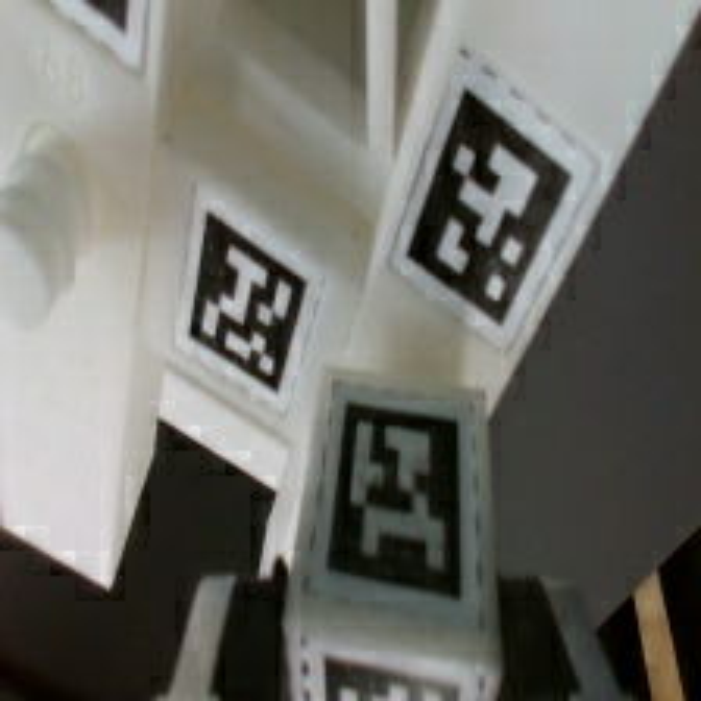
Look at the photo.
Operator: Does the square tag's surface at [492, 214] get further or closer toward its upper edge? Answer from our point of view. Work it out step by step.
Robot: Normal (right, down, forward): [-0.12, 0.66, -0.74]
Result: closer
